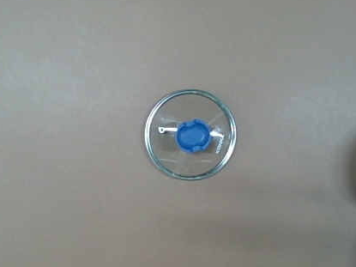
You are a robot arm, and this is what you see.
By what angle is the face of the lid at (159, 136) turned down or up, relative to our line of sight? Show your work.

Normal (right, down, forward): x=0.05, y=0.02, z=-1.00
Result: 2° down

